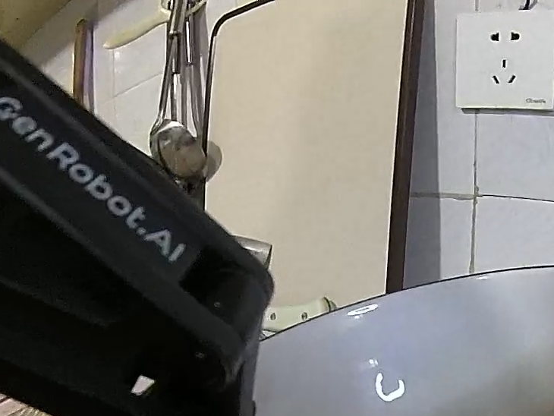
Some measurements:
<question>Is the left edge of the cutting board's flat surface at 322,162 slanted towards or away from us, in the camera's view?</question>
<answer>away</answer>
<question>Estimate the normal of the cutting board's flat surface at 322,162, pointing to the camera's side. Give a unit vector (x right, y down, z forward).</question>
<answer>(-0.74, -0.02, -0.67)</answer>
